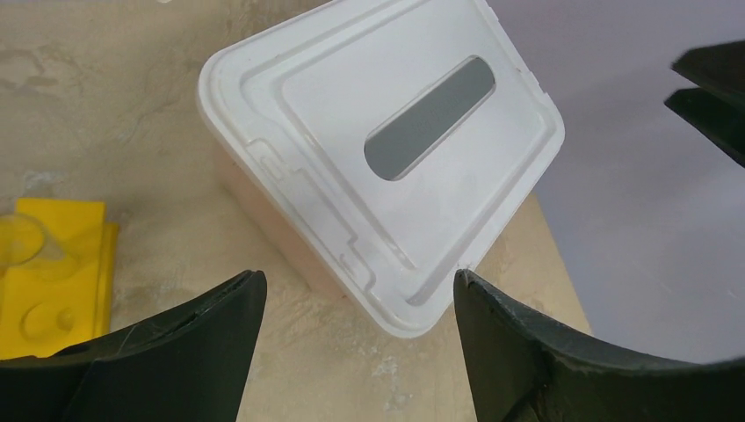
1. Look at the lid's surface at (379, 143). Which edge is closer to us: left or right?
The left edge
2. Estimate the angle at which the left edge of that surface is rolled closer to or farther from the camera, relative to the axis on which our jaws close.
30 degrees closer to the camera
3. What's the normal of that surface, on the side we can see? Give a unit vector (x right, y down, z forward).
x=0.49, y=-0.19, z=-0.85
